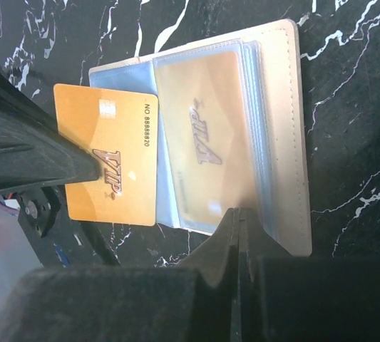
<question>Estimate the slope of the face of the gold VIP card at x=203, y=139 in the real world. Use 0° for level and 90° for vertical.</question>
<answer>3 deg</answer>
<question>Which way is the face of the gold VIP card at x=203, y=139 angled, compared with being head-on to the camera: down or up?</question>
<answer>down</answer>
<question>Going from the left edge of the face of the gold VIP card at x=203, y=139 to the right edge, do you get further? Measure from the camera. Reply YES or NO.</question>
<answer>NO</answer>
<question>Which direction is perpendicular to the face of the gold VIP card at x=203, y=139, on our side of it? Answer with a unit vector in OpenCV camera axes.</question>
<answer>[-0.68, 0.27, -0.68]</answer>
